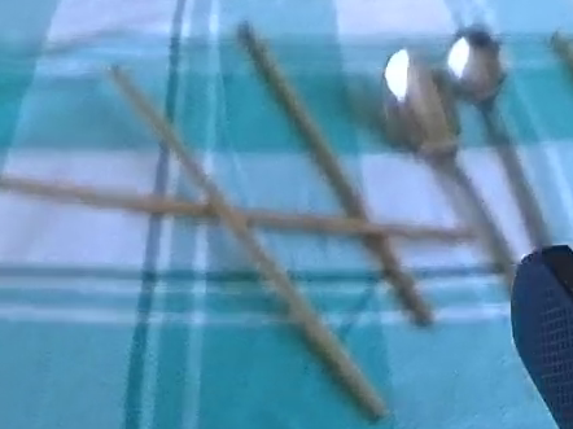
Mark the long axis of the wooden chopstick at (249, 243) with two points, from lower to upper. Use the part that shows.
(384, 417) and (116, 65)
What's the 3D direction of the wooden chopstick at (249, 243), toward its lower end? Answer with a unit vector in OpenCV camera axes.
[0.53, 0.63, -0.57]
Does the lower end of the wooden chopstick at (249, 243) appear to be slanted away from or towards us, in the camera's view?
towards
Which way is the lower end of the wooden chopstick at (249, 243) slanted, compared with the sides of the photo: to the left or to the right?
right
